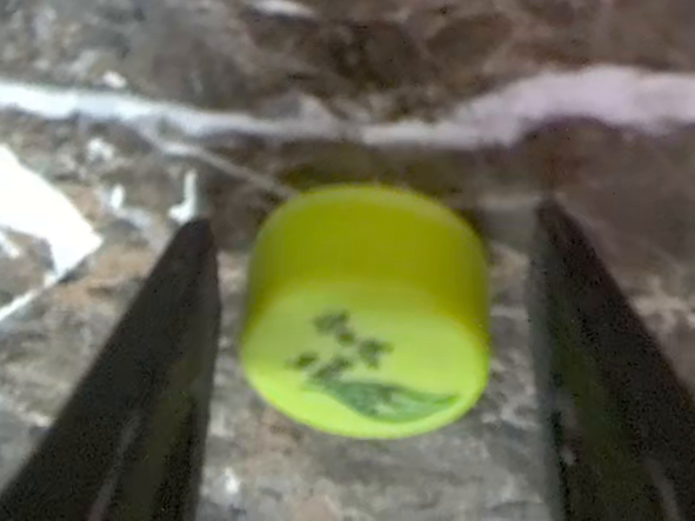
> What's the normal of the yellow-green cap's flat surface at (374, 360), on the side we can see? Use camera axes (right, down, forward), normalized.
[-0.06, 0.78, -0.62]
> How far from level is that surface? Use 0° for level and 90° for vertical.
5°
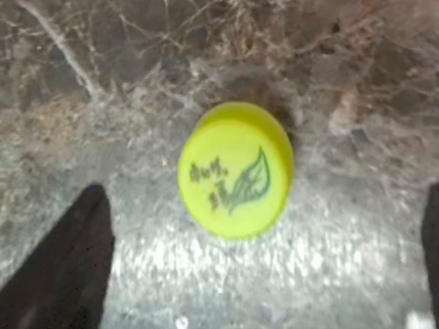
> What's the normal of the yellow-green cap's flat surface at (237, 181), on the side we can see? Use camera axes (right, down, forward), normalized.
[-0.23, 0.37, -0.90]
